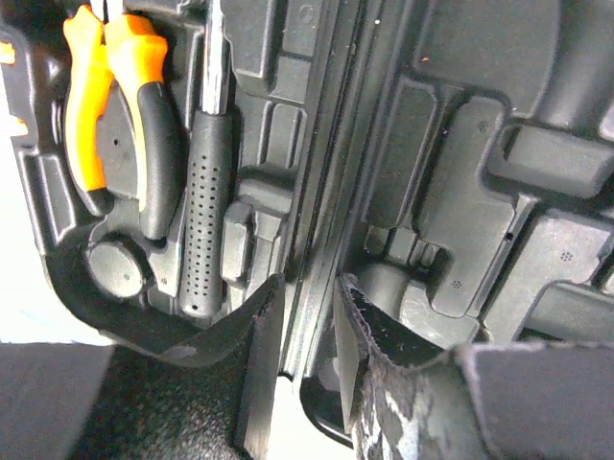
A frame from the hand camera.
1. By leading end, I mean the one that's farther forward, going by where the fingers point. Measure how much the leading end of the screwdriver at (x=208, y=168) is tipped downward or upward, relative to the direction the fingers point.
Upward by 66°.
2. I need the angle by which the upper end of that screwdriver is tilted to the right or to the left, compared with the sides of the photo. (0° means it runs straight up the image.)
To the right by 5°.
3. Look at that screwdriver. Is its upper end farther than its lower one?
Nope.
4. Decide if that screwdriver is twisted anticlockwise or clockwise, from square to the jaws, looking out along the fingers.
Clockwise.
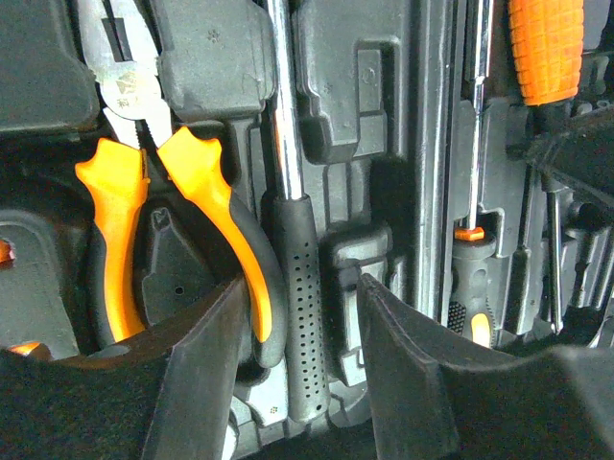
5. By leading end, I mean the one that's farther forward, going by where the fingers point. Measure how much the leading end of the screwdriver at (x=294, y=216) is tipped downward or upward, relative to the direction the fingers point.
Upward by 60°.
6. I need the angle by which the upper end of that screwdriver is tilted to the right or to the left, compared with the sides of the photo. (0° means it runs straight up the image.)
To the left by 5°.
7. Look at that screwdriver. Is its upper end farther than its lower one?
Nope.
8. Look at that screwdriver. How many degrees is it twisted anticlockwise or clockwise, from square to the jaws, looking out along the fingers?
Anticlockwise by 5°.
